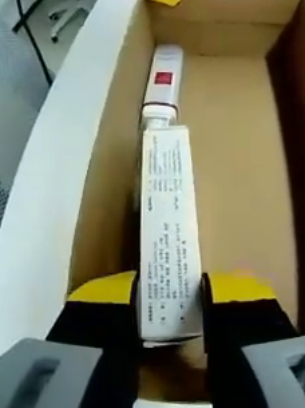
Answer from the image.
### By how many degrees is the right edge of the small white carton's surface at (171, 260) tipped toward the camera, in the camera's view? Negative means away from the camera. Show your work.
Normal (right, down, forward): [-0.08, -0.49, -0.87]
Result: 2

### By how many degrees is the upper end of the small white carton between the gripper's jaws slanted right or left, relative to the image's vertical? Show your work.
Ends: upper (165, 126); lower (173, 345)
Result: 2° left

